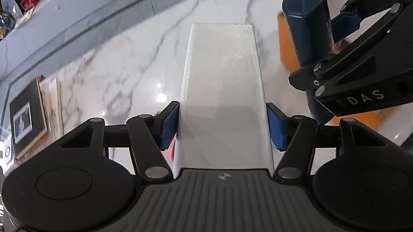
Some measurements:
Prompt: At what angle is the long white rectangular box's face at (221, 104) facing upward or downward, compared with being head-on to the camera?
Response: Up by 28°.

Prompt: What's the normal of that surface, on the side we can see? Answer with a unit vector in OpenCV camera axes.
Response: (-0.07, -0.42, -0.90)

